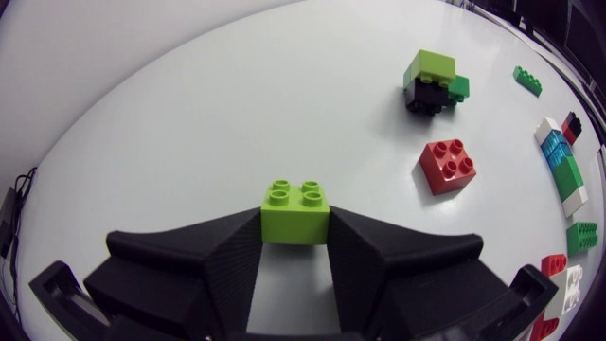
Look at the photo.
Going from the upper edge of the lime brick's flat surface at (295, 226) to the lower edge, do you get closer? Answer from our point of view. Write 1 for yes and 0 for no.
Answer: 0
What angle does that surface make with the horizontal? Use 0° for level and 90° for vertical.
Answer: 47°
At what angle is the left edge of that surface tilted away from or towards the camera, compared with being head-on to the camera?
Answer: away by 2°
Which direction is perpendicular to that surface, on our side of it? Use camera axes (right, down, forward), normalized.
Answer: [0.00, 0.24, -0.97]
